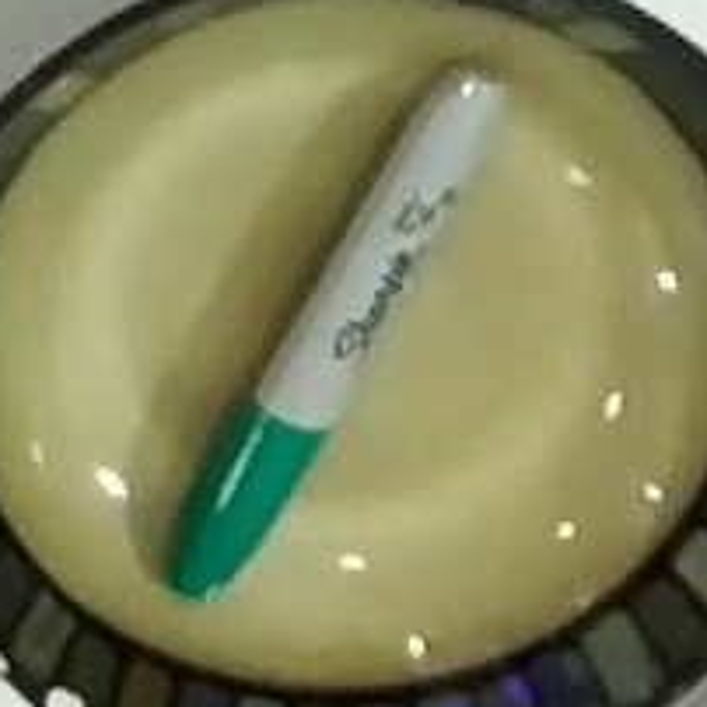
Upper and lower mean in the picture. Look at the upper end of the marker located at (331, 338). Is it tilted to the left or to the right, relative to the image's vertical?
to the right
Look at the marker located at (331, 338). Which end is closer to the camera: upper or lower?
the upper end
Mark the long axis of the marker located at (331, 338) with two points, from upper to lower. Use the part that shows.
(483, 74) and (182, 598)
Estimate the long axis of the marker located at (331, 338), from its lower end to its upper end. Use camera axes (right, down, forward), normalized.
[0.49, -0.85, -0.21]
